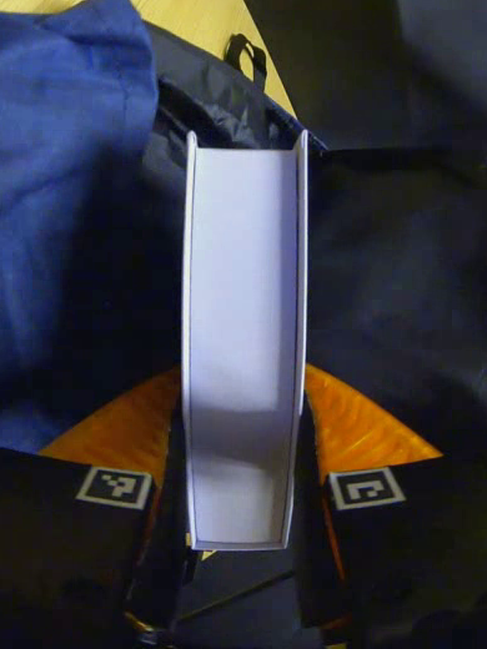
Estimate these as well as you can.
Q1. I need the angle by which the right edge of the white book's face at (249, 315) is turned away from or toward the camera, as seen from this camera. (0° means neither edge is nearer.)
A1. Toward by 1°

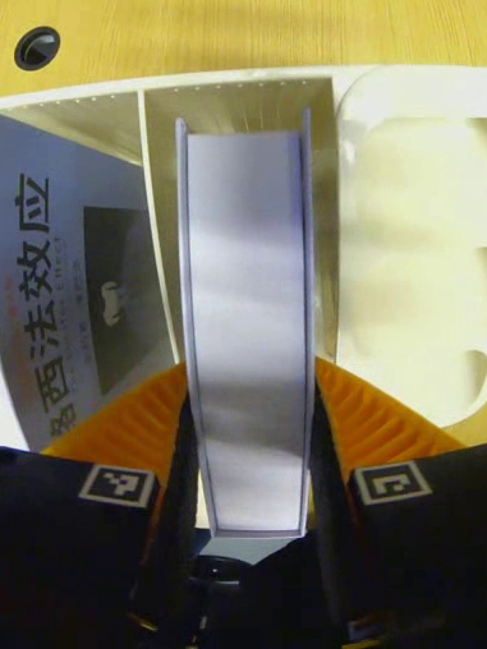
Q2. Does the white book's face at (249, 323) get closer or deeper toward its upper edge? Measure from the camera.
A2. Closer

